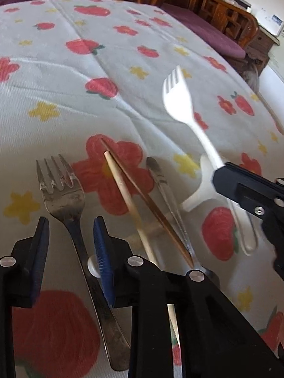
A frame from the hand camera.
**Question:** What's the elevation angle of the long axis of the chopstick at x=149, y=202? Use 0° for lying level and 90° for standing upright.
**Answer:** 2 degrees.

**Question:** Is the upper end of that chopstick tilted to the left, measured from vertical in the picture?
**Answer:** Yes.

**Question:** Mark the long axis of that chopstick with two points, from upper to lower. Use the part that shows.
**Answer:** x=99, y=139 and x=194, y=267

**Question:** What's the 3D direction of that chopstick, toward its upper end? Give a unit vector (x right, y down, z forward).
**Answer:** [-0.62, -0.79, 0.05]

